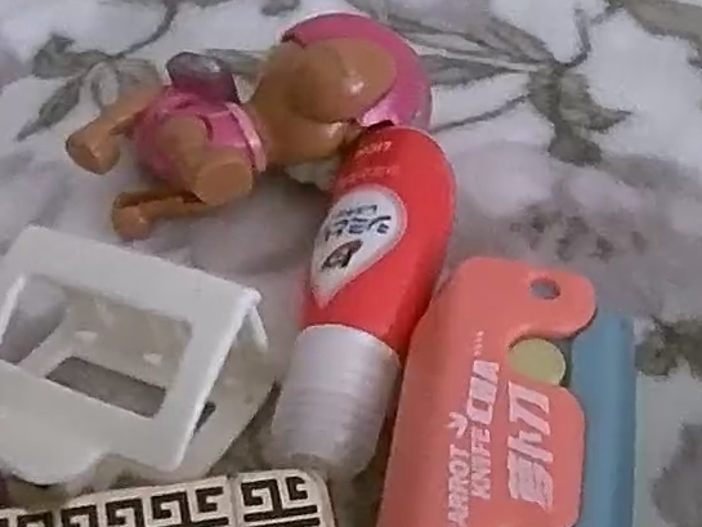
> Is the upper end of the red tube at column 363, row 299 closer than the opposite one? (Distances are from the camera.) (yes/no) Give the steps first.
Ends: upper column 414, row 129; lower column 312, row 470
Axis, lower to upper (right, down, forward): (0.25, -0.81, 0.53)
Result: No.
